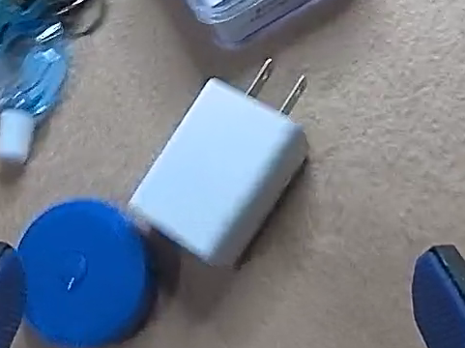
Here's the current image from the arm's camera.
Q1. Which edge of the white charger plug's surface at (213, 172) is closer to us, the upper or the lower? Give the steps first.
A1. Normal (right, down, forward): [-0.27, -0.27, -0.92]
Result: The lower edge

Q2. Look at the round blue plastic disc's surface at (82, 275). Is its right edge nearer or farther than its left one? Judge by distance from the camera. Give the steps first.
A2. Normal (right, down, forward): [-0.26, -0.25, -0.93]
Result: Nearer

